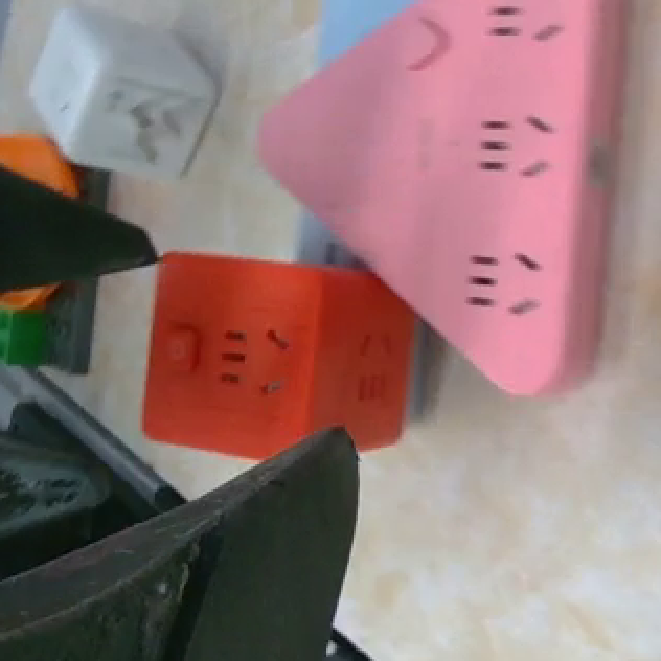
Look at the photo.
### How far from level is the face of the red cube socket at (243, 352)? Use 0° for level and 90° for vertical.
21°

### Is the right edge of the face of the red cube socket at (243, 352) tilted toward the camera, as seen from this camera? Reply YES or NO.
YES

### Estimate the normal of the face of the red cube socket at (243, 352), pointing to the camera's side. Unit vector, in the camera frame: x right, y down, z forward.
[-0.53, 0.00, -0.85]

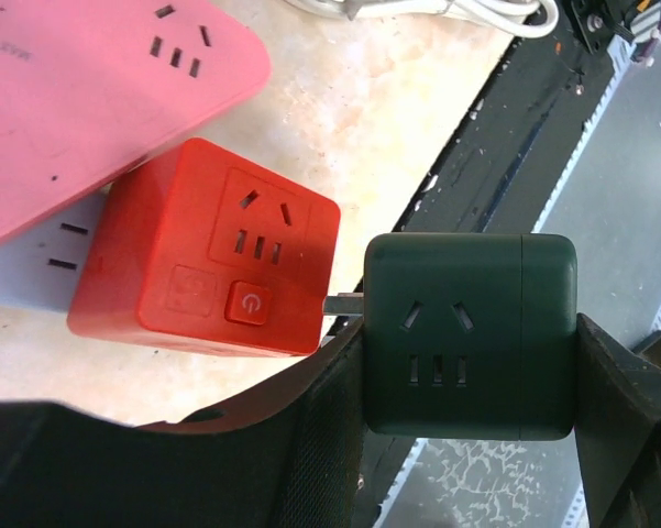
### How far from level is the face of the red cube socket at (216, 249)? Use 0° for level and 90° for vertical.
19°

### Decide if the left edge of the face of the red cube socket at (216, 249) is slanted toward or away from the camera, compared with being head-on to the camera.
toward

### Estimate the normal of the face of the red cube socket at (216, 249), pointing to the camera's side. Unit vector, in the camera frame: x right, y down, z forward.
[0.58, -0.10, -0.81]

